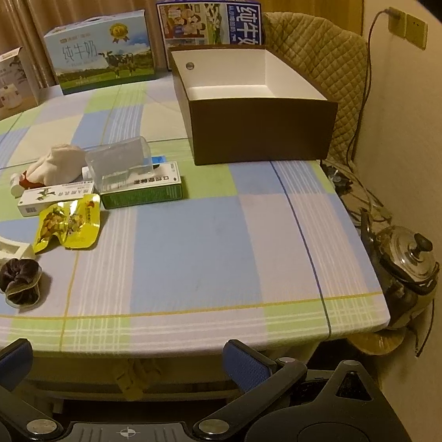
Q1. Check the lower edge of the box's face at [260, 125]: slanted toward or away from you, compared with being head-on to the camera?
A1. Away

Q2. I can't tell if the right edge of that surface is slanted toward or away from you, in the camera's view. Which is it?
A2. Away

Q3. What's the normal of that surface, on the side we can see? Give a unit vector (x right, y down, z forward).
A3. (0.17, 0.74, -0.65)

